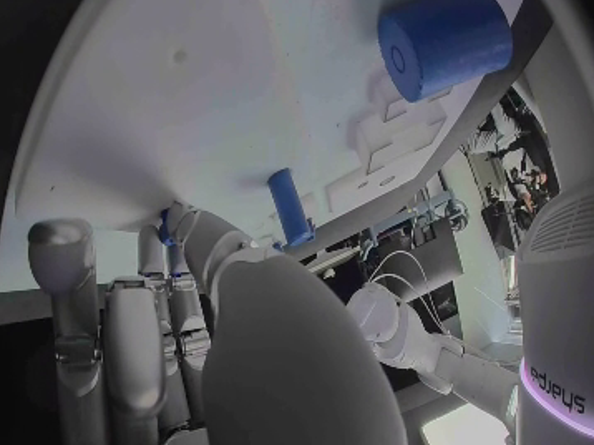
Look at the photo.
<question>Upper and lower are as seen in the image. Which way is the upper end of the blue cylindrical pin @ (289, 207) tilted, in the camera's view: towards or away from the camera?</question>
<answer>away</answer>
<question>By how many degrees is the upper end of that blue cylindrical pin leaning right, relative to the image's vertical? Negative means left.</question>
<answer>-18</answer>
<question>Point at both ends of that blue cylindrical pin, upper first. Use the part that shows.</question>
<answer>(277, 172) and (301, 243)</answer>
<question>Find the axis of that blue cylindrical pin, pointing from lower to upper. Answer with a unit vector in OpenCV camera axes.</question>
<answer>x=-0.36, y=-0.90, z=0.24</answer>
